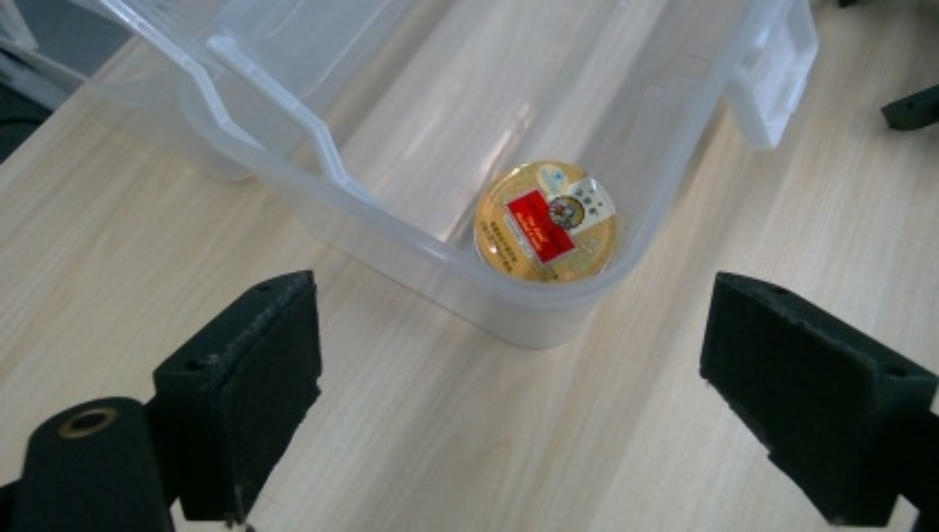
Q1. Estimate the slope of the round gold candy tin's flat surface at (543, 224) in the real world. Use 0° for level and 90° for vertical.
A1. 1°.

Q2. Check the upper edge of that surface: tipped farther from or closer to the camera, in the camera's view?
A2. Farther.

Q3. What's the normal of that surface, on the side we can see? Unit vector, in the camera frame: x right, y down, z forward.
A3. [-0.06, -0.35, -0.93]

